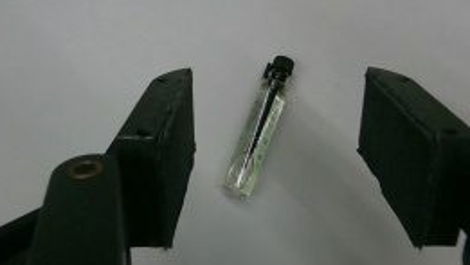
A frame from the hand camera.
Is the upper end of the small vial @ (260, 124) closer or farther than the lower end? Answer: Farther.
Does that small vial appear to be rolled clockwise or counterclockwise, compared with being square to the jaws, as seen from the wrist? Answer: Clockwise.
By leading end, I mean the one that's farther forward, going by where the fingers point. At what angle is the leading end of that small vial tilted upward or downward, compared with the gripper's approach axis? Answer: 51 degrees upward.
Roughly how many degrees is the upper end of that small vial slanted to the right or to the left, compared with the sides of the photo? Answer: 19 degrees to the right.
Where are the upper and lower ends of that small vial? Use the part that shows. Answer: (284, 56) and (235, 194)
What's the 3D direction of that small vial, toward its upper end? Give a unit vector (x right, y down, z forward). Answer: (0.34, -0.92, 0.20)
